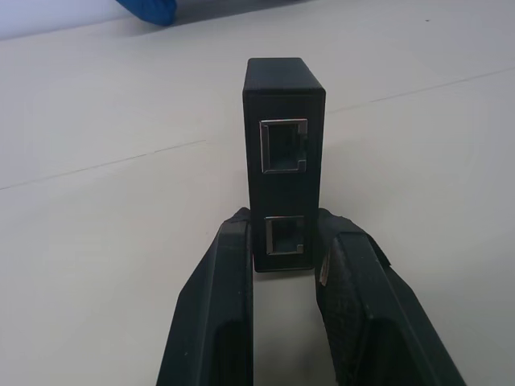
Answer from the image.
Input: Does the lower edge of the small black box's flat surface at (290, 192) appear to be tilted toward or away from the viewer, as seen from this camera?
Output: away
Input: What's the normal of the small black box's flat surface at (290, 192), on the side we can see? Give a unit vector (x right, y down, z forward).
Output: [-0.08, 0.37, -0.93]
